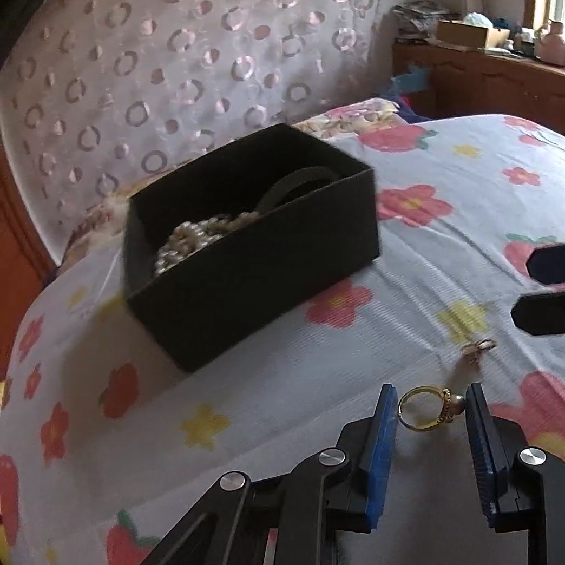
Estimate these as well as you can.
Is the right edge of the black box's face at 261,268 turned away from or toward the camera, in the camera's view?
away
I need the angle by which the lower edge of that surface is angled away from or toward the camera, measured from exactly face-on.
away by 33 degrees
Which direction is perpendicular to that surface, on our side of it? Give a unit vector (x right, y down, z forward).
[0.41, 0.53, -0.74]
